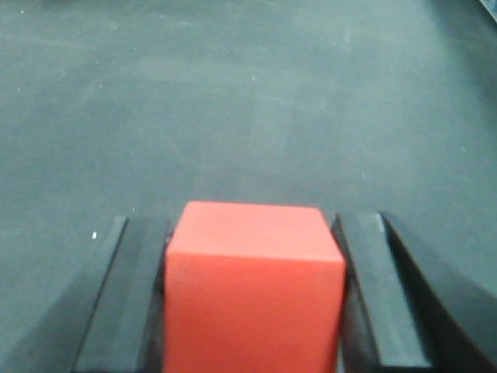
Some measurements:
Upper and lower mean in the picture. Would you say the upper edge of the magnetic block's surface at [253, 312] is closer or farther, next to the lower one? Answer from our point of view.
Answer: closer
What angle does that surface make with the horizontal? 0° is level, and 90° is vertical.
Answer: 69°
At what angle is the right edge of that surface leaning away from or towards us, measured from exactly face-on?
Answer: 0°
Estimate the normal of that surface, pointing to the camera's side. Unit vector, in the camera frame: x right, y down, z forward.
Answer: [-0.01, 0.36, -0.93]
